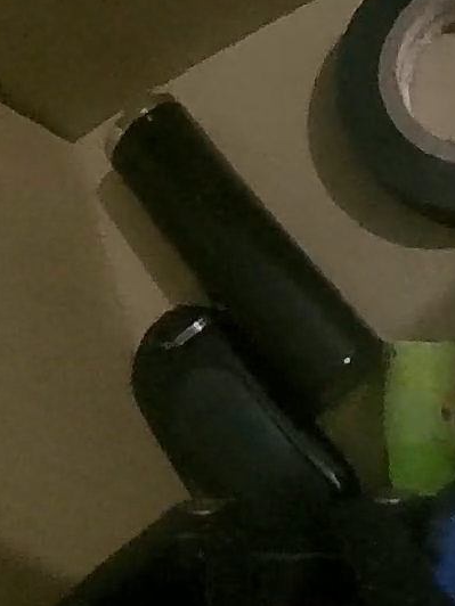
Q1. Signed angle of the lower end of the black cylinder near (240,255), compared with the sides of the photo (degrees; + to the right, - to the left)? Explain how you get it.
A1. Ends: lower (351,388); upper (138,115)
Result: 38

